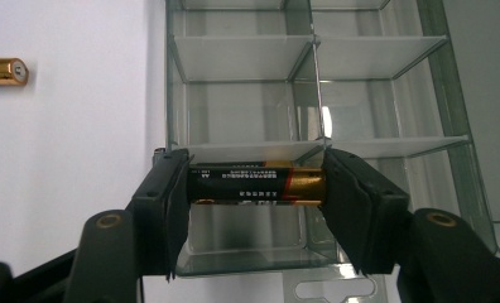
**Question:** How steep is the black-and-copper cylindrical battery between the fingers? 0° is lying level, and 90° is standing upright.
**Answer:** 3°

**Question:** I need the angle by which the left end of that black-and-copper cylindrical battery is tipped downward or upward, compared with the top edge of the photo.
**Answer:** Up by 2°

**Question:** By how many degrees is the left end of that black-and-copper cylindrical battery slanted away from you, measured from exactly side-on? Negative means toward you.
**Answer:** -5

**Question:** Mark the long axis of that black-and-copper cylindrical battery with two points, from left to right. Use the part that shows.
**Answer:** column 188, row 183 and column 325, row 187

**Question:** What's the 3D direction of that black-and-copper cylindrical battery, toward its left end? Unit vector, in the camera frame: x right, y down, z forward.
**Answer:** (-1.00, -0.03, -0.05)

